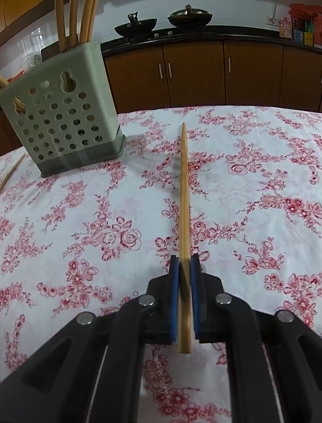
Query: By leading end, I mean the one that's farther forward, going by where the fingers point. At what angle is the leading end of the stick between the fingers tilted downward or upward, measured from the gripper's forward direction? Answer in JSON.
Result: {"direction": "up", "degrees": 36}
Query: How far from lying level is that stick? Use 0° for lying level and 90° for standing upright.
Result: 0 deg
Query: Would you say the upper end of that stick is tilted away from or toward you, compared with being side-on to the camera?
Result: Away
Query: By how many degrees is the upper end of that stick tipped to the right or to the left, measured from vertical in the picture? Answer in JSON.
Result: {"direction": "none", "degrees": 0}
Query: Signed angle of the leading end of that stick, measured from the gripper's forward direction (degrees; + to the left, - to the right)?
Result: 0
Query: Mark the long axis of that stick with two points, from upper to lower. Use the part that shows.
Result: (x=183, y=123) and (x=185, y=353)
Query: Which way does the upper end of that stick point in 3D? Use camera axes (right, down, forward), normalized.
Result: x=0.07, y=-0.77, z=0.64
